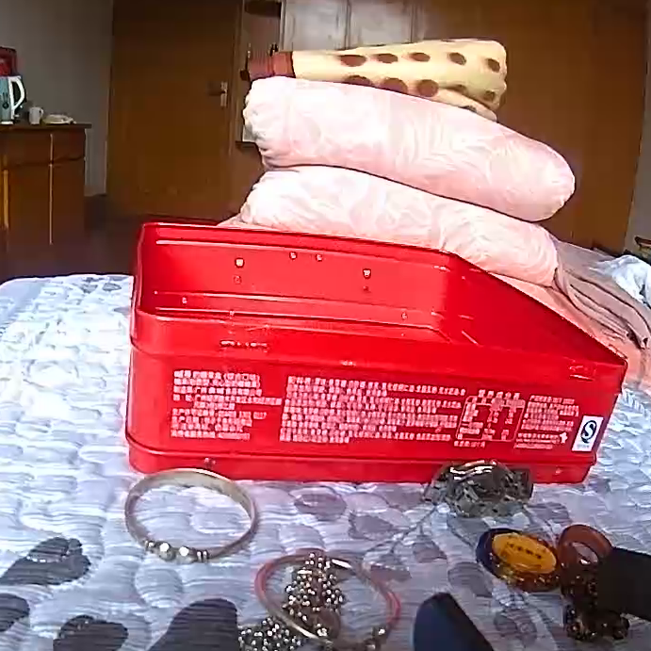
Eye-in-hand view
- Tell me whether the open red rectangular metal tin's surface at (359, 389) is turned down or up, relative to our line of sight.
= Down
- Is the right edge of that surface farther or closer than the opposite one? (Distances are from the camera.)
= Farther
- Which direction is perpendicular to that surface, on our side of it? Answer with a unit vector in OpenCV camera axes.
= x=0.26, y=0.32, z=-0.91
